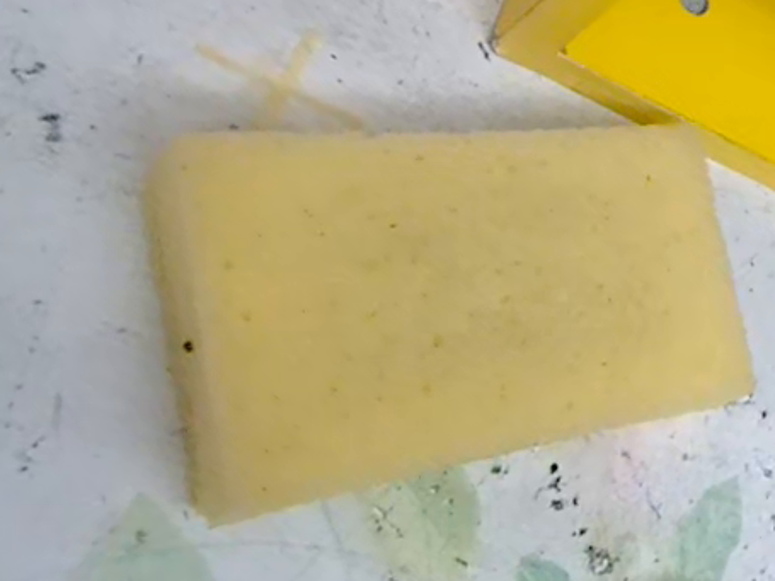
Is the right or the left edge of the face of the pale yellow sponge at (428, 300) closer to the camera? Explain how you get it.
Normal (right, down, forward): x=0.35, y=-0.23, z=-0.91
Result: Left.
